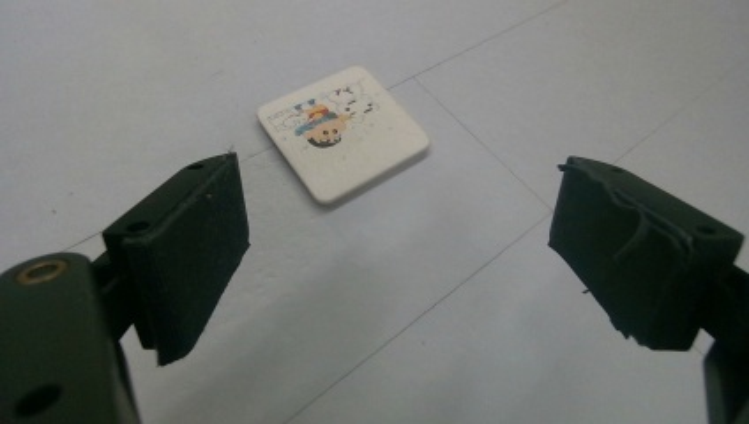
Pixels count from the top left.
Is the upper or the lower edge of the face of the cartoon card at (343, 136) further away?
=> the upper edge
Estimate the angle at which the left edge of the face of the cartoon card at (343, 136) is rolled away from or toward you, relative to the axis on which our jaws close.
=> toward me by 4 deg
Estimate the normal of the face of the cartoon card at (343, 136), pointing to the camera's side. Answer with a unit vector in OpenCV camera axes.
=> (0.07, -0.46, -0.88)
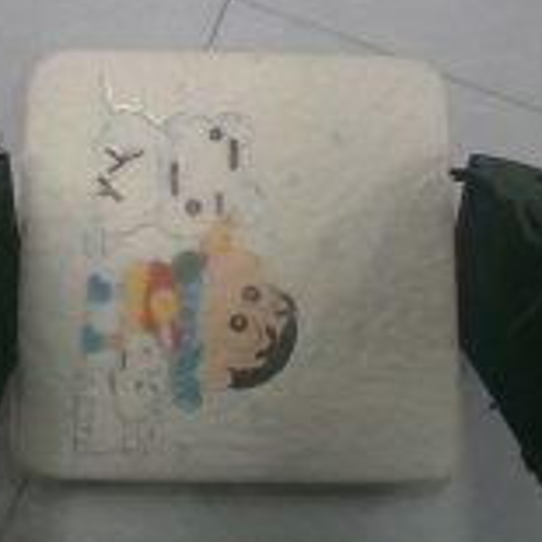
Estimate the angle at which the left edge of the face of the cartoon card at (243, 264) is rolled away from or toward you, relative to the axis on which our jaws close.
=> toward me by 1 deg
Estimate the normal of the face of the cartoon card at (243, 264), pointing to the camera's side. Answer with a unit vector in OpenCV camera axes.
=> (0.13, -0.18, -0.97)
